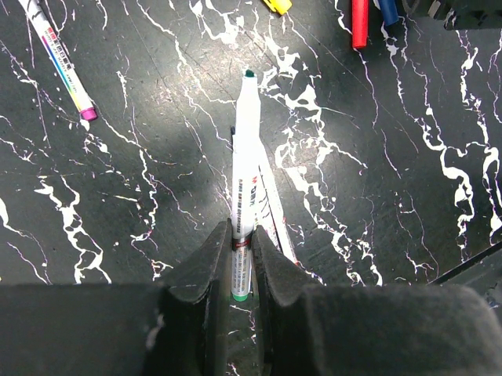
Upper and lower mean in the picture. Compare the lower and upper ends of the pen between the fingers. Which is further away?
Lower
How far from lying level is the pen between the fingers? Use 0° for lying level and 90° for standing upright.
24°
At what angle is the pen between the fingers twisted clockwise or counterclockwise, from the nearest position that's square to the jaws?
Clockwise by 2°
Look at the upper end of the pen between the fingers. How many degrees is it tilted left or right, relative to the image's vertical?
Right by 3°
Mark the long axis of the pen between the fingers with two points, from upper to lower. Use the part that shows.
(249, 70) and (239, 301)
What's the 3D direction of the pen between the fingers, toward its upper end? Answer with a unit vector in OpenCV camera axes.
(0.05, -0.81, -0.59)
